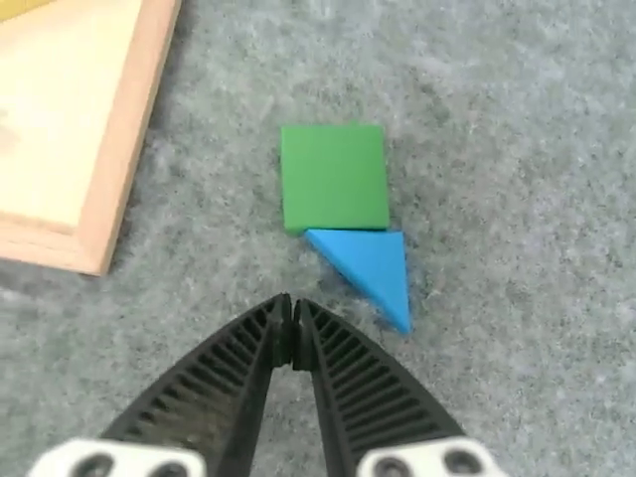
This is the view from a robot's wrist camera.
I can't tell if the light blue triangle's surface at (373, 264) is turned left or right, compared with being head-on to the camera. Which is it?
right
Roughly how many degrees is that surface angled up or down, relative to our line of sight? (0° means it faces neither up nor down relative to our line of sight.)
up by 6 degrees
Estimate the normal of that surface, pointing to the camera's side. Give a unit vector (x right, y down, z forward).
x=0.23, y=-0.15, z=-0.96
